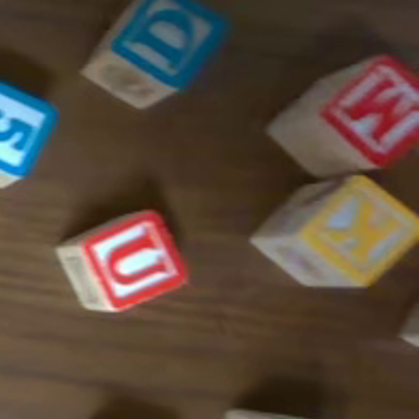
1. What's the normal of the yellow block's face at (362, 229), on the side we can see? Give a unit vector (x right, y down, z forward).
x=0.44, y=-0.07, z=-0.90
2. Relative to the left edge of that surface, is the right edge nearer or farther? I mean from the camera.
Farther
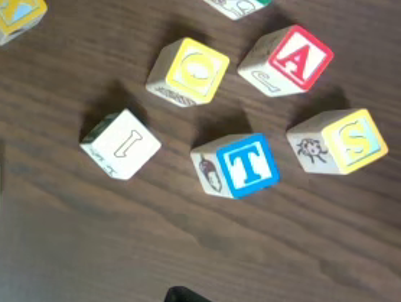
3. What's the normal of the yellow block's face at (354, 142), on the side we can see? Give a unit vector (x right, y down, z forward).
x=0.48, y=0.02, z=-0.88
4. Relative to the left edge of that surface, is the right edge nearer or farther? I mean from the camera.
Farther
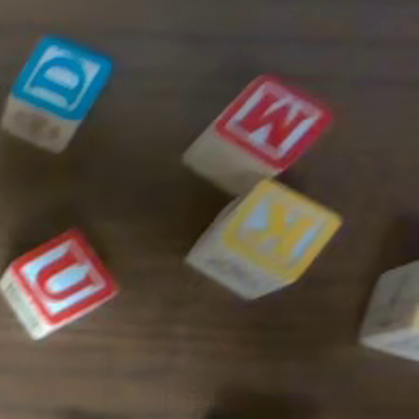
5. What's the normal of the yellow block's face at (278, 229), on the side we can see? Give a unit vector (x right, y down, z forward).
x=0.33, y=-0.30, z=-0.89
